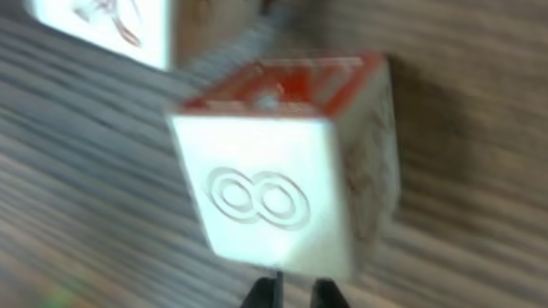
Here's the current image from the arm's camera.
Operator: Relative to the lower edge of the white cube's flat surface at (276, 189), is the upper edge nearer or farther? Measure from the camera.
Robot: nearer
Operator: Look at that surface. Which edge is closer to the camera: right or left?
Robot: the right edge
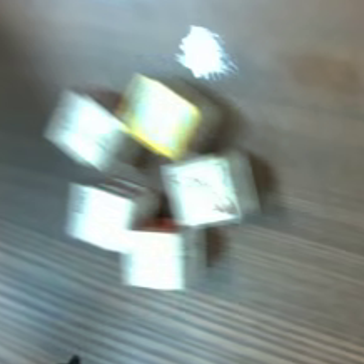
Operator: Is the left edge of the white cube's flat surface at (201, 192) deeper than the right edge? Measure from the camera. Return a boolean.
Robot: true
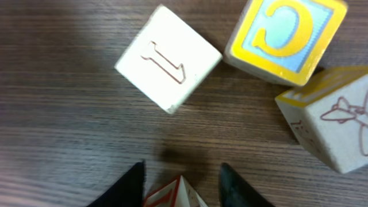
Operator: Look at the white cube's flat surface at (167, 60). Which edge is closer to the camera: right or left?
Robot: the right edge
